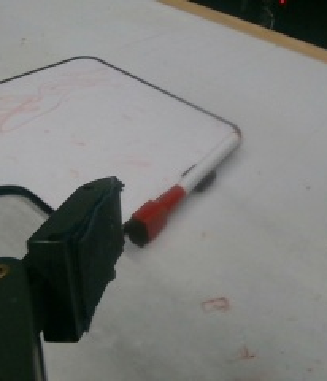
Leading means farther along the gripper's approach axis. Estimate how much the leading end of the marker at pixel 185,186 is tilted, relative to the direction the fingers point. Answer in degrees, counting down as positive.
-18
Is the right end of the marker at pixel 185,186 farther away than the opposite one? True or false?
true
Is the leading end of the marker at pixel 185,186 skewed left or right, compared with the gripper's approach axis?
right
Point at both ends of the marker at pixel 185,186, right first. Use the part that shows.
240,134 and 129,238
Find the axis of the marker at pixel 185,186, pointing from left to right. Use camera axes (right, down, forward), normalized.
[0.57, -0.50, 0.65]
